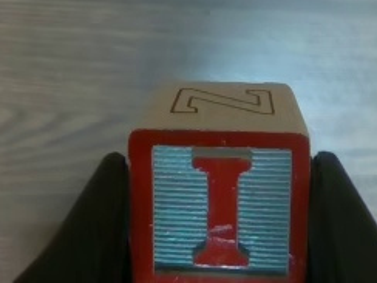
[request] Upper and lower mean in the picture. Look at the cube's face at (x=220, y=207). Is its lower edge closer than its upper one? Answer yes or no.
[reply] No.
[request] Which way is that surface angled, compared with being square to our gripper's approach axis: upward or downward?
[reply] Upward.
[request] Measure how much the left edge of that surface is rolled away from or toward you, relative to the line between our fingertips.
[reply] 0°.
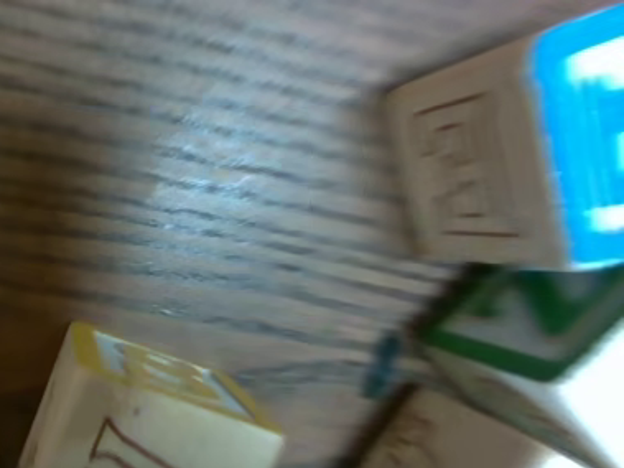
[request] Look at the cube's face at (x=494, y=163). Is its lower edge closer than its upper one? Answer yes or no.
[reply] No.
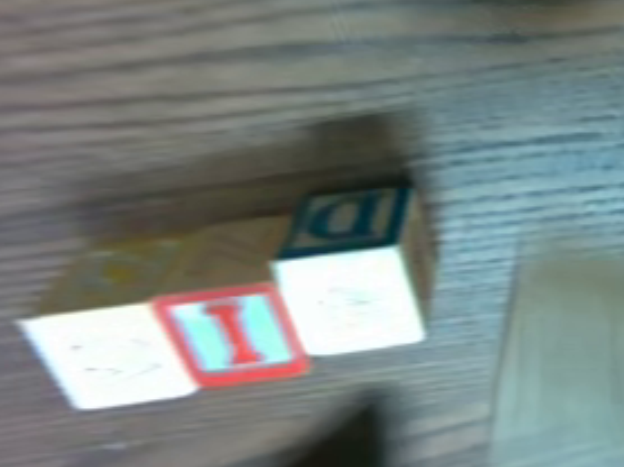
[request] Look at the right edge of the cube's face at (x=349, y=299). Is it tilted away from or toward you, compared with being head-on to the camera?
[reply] Toward me.
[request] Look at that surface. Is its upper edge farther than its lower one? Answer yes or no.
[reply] No.
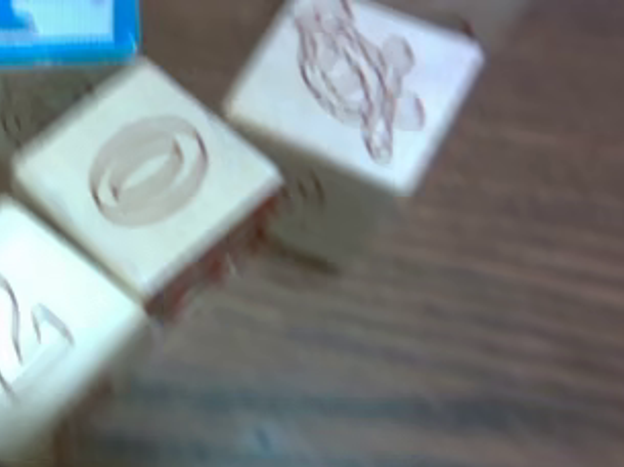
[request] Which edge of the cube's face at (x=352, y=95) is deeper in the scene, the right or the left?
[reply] The right edge.
